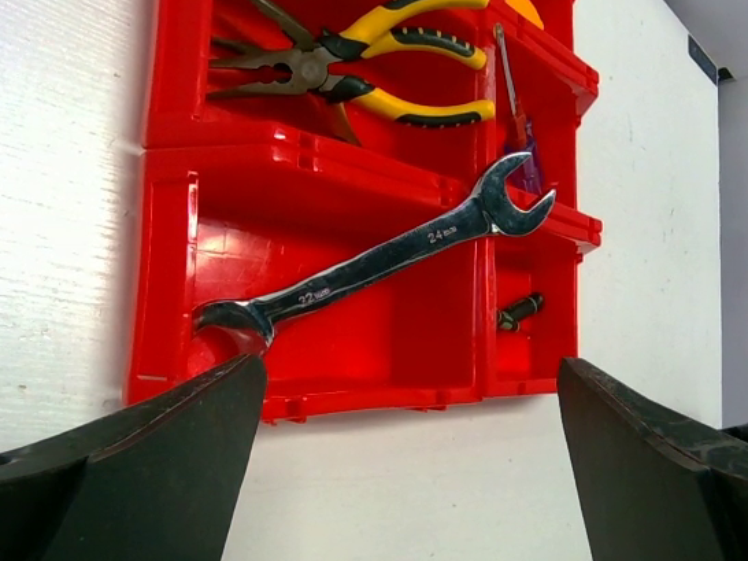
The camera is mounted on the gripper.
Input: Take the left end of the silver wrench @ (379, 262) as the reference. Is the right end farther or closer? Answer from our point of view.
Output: farther
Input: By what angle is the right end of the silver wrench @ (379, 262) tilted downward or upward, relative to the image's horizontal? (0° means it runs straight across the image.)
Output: 25° up
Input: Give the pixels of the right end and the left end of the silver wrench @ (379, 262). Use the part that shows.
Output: (551, 181) and (203, 345)
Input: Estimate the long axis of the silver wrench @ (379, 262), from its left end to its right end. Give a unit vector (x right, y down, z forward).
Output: x=0.89, y=-0.43, z=0.13
